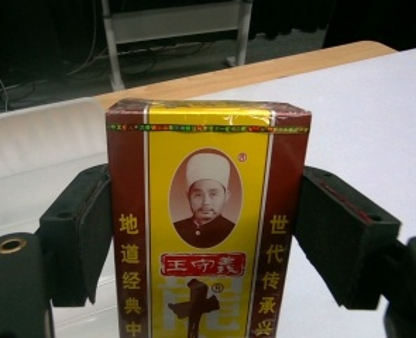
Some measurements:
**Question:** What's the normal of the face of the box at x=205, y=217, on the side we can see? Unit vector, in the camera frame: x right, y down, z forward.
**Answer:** (0.12, 0.28, -0.95)

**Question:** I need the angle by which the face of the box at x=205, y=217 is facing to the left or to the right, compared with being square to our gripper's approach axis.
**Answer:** 1° to the right.

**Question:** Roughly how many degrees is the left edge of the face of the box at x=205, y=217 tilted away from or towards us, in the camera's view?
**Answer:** 7° towards us.

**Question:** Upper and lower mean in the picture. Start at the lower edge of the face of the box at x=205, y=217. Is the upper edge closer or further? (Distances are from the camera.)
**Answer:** Closer.

